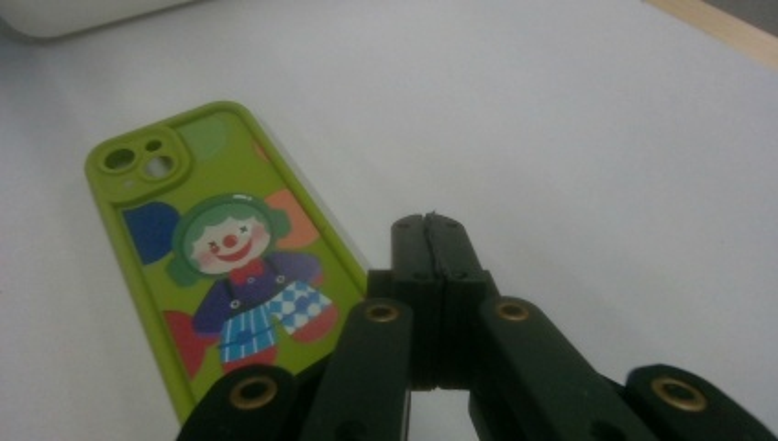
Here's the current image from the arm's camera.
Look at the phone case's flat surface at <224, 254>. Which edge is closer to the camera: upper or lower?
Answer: Lower.
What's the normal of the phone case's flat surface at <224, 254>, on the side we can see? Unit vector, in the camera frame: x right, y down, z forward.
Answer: x=0.06, y=-0.54, z=-0.84
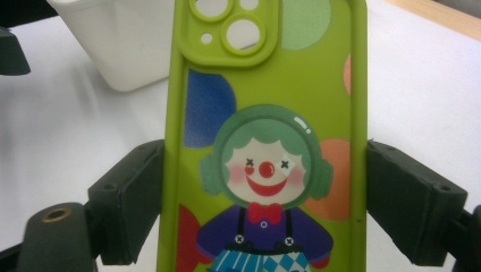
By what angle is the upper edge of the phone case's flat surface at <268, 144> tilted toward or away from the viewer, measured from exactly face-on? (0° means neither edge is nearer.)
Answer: 1° away.
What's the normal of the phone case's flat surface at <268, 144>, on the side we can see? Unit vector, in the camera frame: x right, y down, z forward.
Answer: x=-0.04, y=-0.06, z=-1.00
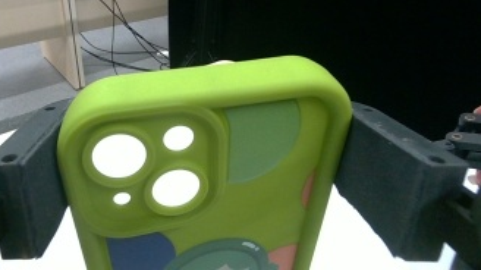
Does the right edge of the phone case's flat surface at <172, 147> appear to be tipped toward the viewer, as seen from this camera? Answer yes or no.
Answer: No.
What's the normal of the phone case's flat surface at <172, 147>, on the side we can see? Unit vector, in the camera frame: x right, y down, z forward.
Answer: x=0.32, y=0.49, z=-0.81
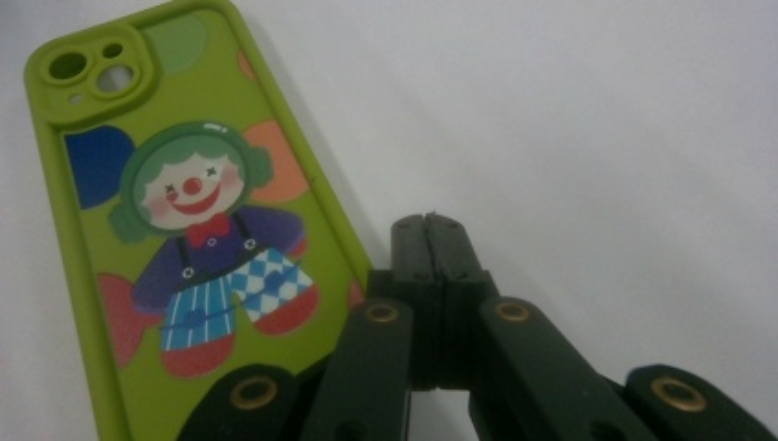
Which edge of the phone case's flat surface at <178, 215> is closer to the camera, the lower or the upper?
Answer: Lower.
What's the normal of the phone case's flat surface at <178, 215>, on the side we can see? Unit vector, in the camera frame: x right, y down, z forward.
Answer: x=0.00, y=-0.39, z=-0.92
